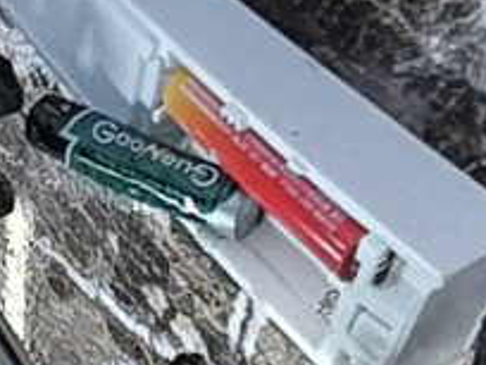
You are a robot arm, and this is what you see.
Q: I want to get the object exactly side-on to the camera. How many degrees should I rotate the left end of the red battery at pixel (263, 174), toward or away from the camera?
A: Turn it toward the camera by 33 degrees
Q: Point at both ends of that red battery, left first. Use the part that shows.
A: (165, 82) and (364, 264)
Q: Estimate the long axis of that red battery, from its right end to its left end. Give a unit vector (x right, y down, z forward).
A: [-0.61, -0.58, 0.54]
